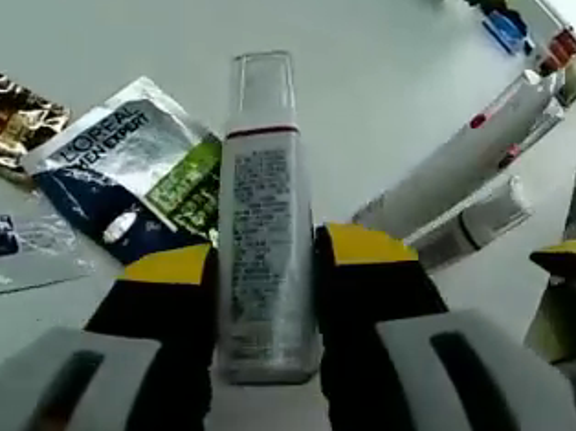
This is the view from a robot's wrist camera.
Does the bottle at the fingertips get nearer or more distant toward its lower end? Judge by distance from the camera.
nearer
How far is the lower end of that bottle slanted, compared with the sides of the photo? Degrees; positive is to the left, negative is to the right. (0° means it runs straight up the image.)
-1
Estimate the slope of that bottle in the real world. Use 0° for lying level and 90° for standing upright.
3 deg
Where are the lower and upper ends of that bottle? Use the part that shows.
(266, 384) and (263, 53)
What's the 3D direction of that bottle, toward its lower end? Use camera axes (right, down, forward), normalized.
[0.04, 0.92, -0.39]
